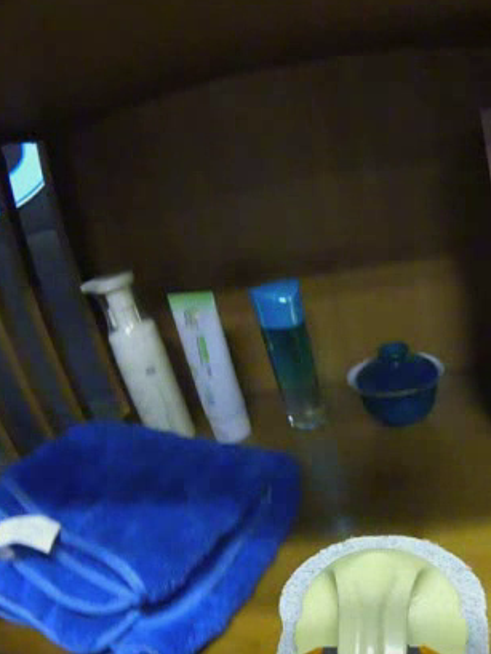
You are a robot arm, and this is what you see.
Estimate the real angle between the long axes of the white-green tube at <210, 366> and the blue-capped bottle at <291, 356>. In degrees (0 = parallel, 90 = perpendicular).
8 degrees
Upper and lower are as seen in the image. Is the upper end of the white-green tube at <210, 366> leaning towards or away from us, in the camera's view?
towards
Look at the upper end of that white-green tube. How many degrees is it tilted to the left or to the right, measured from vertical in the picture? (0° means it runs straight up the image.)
18 degrees left
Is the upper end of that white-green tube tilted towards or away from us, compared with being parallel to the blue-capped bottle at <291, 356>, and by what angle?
8 degrees away
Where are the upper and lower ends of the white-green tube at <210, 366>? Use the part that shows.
<187, 288> and <236, 443>
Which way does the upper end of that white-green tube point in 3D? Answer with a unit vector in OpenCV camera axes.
x=-0.23, y=-0.95, z=-0.22
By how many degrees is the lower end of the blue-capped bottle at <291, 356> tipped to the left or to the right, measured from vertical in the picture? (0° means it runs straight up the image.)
14 degrees right
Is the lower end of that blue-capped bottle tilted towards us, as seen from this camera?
nope
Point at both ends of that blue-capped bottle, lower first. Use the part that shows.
<310, 430> and <272, 282>
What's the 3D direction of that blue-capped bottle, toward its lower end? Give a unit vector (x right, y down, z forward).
x=0.24, y=0.91, z=0.35
